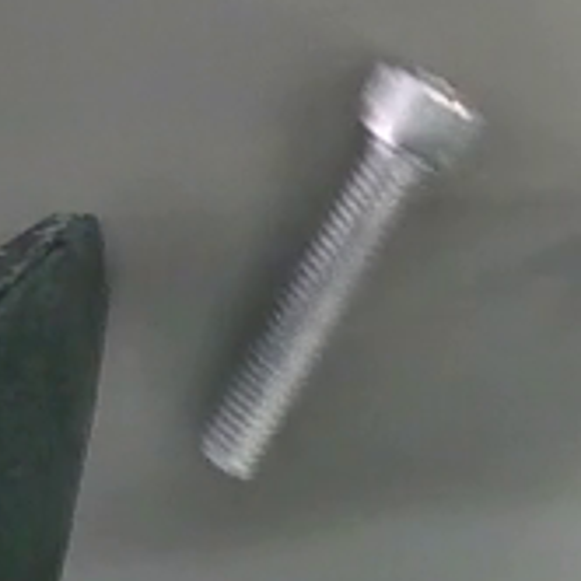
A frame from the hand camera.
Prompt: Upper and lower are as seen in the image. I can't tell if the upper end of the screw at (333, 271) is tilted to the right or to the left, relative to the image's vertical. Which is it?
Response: right

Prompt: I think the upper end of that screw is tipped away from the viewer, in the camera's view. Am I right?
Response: nope

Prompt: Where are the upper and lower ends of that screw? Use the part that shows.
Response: (441, 81) and (220, 468)

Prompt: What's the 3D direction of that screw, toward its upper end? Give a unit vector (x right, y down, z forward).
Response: x=0.49, y=-0.85, z=-0.20

